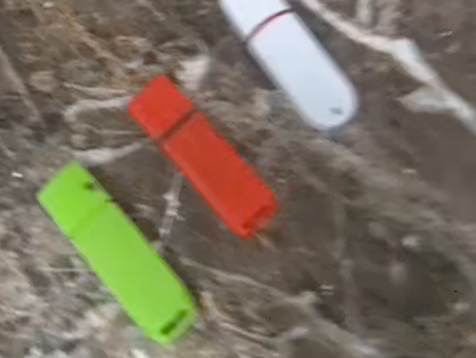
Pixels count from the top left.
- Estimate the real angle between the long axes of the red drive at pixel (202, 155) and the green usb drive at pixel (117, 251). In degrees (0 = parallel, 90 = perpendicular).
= 1°
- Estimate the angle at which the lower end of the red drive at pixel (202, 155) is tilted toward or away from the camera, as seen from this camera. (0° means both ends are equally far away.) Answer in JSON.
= {"direction": "toward", "degrees": 6}
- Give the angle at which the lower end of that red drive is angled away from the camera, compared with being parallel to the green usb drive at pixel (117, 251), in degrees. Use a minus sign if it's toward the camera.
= 0
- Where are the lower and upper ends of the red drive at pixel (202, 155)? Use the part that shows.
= (264, 225) and (143, 89)
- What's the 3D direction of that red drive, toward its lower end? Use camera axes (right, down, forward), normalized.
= (0.68, 0.73, -0.06)
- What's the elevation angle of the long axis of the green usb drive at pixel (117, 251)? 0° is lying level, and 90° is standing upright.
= 0°
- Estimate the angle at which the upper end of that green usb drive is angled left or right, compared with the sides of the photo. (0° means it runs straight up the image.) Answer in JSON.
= {"direction": "left", "degrees": 38}
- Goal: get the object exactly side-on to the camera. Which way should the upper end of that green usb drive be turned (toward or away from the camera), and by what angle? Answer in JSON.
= {"turn": "toward", "degrees": 5}
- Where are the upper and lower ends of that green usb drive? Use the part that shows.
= (57, 174) and (182, 334)
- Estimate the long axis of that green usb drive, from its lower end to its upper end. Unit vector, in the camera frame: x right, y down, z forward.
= (-0.67, -0.74, 0.05)
